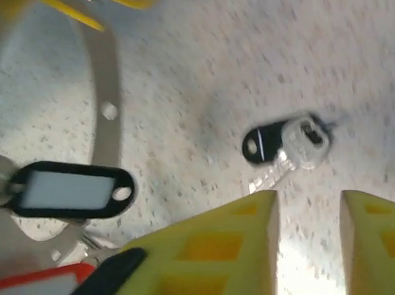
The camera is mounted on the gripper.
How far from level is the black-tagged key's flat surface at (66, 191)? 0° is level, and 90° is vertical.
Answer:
53°.
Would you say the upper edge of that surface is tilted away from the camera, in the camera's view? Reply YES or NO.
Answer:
NO
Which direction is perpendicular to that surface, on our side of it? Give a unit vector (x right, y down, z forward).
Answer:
[0.25, 0.10, -0.96]
